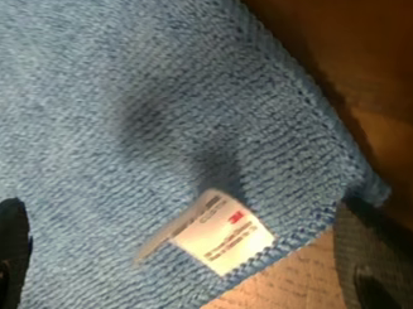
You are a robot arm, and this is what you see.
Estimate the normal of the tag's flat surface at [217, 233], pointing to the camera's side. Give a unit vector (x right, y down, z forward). (-0.37, 0.39, -0.85)
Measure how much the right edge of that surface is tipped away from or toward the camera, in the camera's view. Toward by 24°.
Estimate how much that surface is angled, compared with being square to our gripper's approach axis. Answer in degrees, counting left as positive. 25
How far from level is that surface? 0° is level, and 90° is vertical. 2°.
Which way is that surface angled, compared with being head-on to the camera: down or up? Down.
